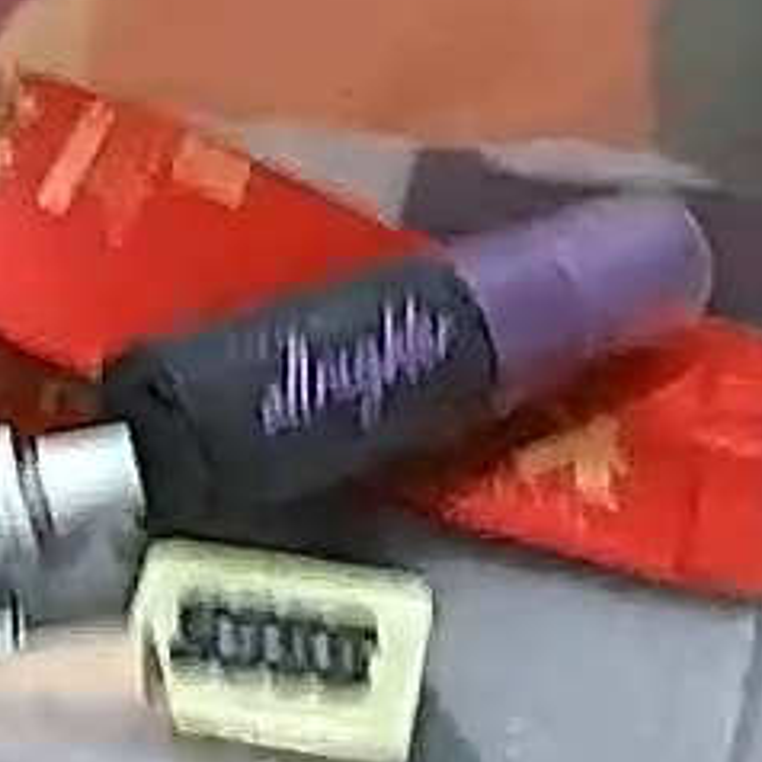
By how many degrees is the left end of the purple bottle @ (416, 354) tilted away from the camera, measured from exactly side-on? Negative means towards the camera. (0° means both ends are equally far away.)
-35
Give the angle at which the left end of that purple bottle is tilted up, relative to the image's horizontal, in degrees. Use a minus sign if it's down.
-23
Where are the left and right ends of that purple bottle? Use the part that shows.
(127, 475) and (702, 232)
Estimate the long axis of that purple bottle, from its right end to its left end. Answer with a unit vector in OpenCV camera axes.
(-0.77, 0.33, -0.54)
